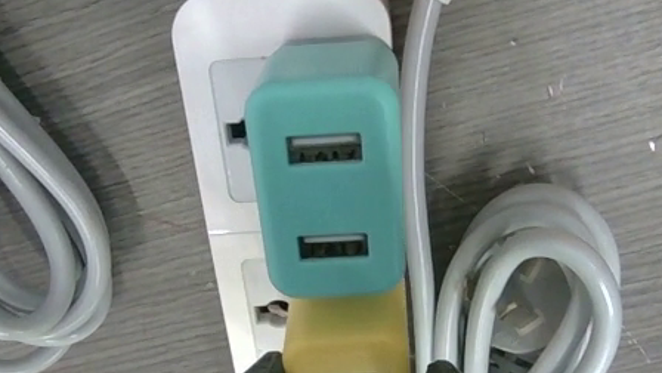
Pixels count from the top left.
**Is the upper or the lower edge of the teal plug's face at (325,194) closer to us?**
upper

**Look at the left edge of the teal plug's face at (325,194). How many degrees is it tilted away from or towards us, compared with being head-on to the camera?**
3° away

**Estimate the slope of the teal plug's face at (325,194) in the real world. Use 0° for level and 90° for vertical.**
2°

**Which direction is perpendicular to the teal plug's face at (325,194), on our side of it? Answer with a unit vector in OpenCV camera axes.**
[-0.05, 0.31, -0.95]

